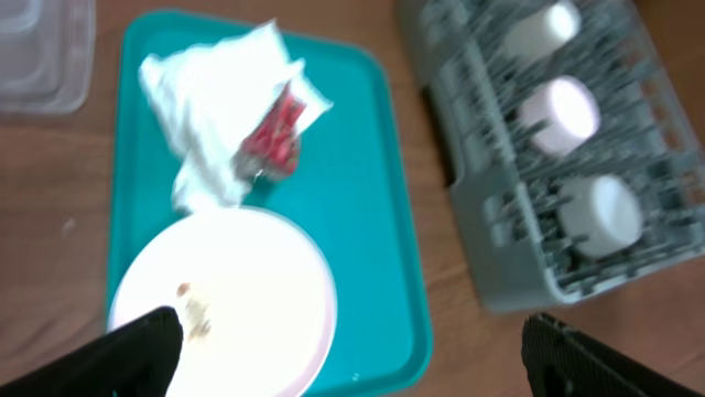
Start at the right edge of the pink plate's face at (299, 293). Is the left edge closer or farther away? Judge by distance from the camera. Closer
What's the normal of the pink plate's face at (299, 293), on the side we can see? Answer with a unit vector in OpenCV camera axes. x=0.43, y=-0.30, z=-0.85
